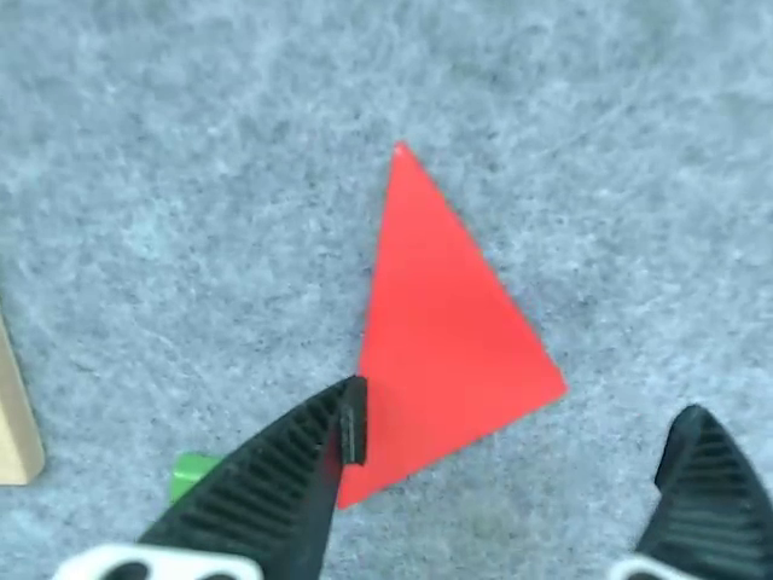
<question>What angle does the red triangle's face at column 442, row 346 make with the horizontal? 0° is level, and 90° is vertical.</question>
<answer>1 degree</answer>
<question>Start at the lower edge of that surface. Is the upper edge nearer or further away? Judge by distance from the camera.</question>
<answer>nearer</answer>
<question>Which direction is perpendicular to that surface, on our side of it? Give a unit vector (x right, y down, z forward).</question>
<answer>(-0.06, 0.38, -0.92)</answer>
